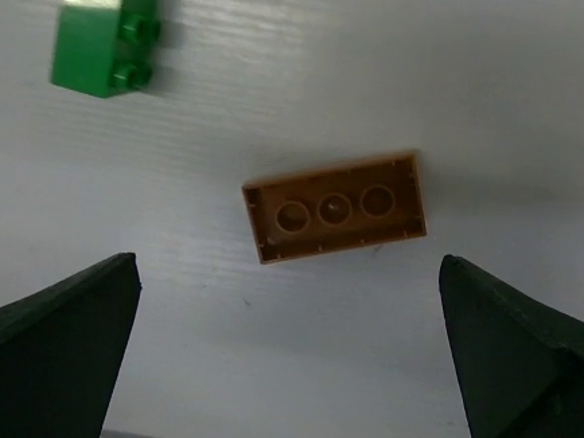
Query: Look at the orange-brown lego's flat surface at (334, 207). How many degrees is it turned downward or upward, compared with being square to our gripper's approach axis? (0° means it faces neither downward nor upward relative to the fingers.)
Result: 34 degrees upward
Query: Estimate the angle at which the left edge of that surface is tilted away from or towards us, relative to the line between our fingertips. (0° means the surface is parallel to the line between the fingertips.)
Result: 2 degrees away from us
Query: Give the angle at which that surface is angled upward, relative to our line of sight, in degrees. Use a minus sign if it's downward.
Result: -17
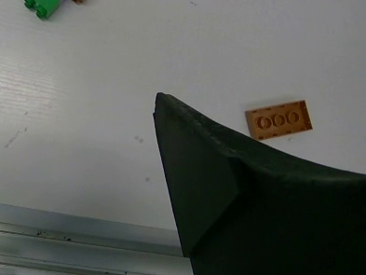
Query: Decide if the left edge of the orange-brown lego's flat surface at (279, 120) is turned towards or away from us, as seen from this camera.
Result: towards us
